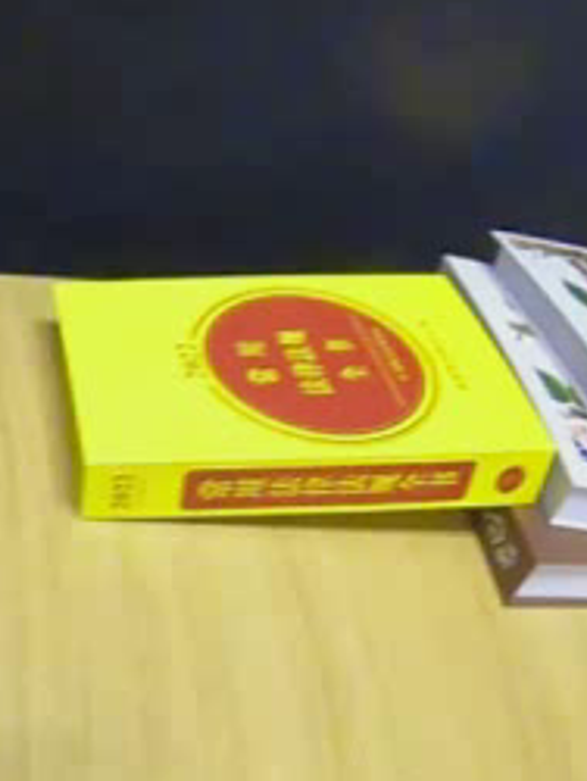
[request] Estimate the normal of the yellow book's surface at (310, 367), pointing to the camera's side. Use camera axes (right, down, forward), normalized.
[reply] x=0.20, y=-0.76, z=-0.61
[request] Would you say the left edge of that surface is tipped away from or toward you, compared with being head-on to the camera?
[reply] toward
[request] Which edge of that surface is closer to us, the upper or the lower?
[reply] lower
